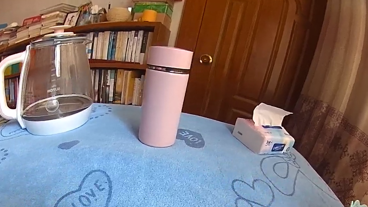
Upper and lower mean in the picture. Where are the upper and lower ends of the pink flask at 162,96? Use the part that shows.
170,47 and 155,147
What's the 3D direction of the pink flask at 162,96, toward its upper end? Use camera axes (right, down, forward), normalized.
[0.19, -0.95, -0.26]
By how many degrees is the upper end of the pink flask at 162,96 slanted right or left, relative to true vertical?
Left by 2 degrees.
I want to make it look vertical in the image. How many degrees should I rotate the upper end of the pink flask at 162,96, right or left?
Turn it left by 9 degrees.
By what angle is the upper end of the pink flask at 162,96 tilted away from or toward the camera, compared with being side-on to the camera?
Toward the camera by 15 degrees.
